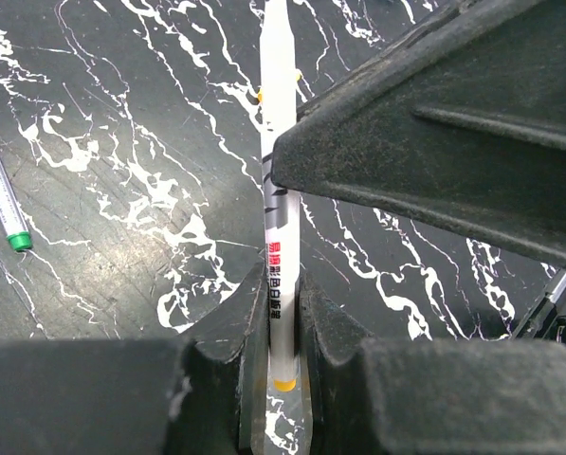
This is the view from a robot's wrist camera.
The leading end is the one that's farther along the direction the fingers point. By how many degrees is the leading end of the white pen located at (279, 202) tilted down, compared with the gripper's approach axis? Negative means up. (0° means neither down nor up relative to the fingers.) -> -66
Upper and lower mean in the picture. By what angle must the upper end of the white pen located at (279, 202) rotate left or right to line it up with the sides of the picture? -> turn it right by 1 degree
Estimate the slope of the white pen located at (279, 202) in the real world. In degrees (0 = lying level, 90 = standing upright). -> 36 degrees
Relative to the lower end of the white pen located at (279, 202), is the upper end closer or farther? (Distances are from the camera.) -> closer
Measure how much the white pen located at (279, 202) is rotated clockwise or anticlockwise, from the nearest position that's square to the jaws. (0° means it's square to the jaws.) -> anticlockwise by 1 degree
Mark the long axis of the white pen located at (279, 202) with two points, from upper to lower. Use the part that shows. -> (275, 0) and (284, 391)
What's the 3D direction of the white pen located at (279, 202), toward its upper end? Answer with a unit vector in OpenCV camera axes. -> [-0.02, -0.90, -0.44]
